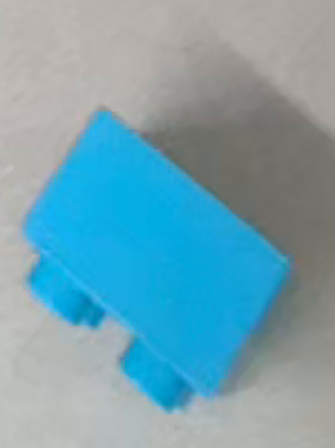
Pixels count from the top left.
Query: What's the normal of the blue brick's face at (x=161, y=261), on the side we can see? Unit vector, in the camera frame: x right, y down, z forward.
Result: x=-0.10, y=-0.10, z=-0.99
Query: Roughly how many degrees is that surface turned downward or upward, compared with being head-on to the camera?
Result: 5 degrees up
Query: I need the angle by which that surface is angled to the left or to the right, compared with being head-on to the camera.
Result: 6 degrees left
